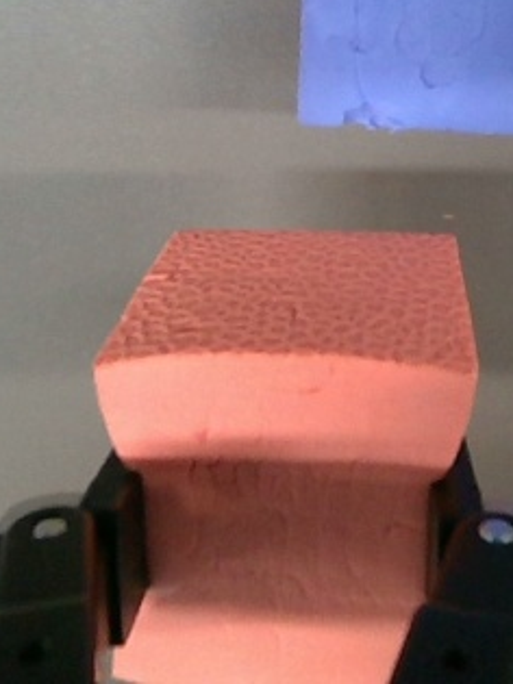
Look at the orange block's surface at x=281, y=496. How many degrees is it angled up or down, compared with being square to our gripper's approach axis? Down by 8 deg
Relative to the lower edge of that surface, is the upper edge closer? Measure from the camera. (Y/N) Y
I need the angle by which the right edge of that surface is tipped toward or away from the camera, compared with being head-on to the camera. Toward the camera by 6 deg
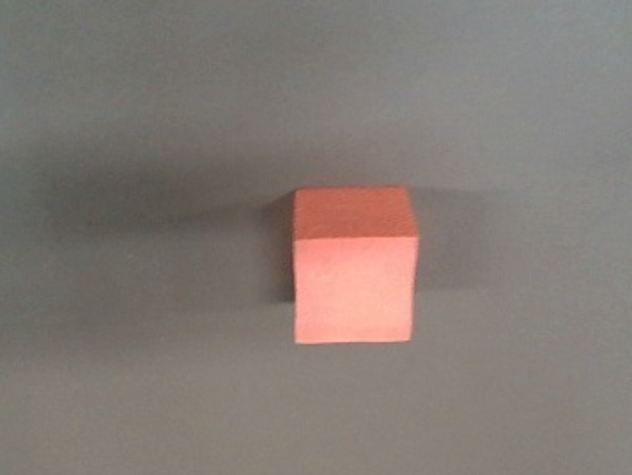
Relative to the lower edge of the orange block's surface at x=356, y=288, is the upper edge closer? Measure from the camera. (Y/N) Y
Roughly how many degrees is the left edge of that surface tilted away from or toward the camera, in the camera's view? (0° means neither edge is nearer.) Toward the camera by 3 deg
